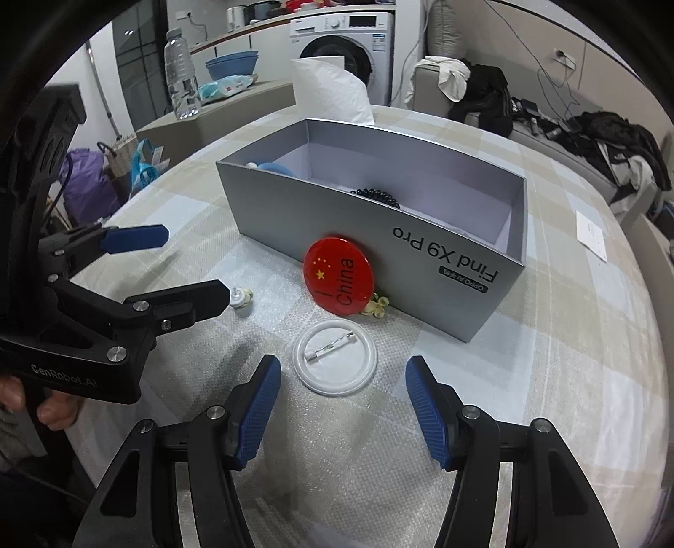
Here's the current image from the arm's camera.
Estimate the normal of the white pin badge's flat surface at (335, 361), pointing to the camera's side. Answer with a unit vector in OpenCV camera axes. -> [-0.03, -0.68, -0.74]
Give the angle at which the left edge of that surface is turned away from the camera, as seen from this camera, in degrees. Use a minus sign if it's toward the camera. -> 2
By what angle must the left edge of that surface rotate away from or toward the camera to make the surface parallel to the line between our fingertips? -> 0 deg
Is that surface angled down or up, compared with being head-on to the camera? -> up
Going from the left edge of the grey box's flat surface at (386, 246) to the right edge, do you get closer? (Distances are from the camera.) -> yep
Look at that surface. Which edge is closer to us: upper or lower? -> upper
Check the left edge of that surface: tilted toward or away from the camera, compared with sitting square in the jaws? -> away
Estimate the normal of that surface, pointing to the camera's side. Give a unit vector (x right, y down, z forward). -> [-0.55, 0.64, -0.54]
